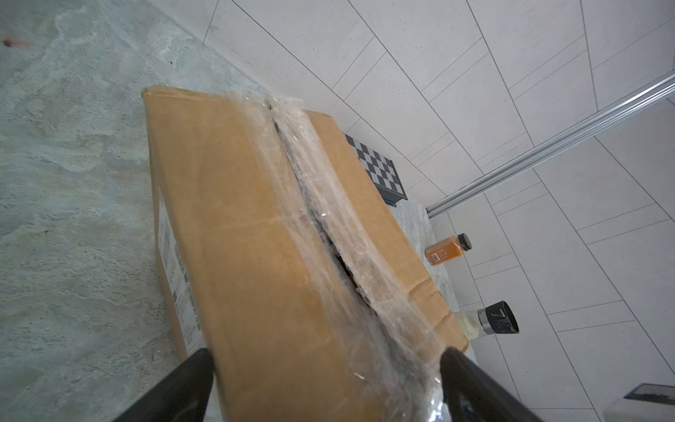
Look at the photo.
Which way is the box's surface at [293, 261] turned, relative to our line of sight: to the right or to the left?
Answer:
to the right
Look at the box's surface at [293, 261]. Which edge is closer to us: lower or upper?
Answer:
the lower edge
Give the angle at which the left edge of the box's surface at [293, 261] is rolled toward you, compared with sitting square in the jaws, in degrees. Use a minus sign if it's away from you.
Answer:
28
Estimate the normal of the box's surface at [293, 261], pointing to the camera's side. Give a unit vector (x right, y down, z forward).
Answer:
[0.50, -0.50, -0.70]
